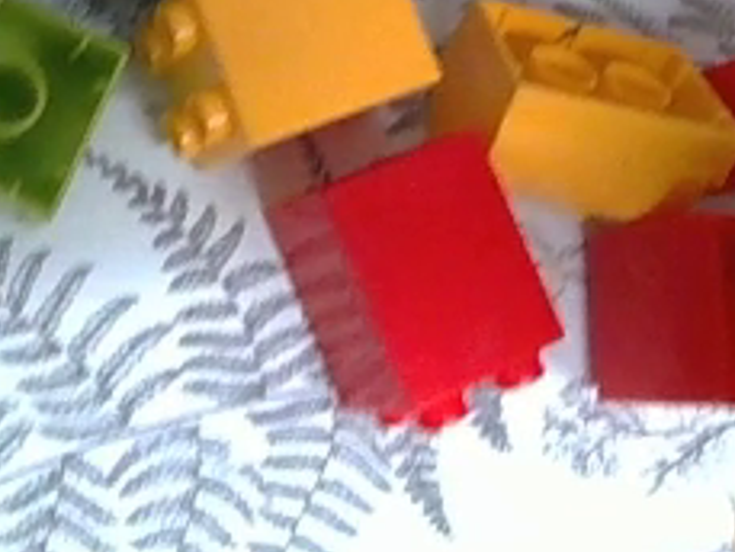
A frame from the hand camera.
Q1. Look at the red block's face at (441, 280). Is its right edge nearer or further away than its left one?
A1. further away

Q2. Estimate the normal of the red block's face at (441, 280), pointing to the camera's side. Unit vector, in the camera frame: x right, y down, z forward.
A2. (0.36, -0.06, -0.93)

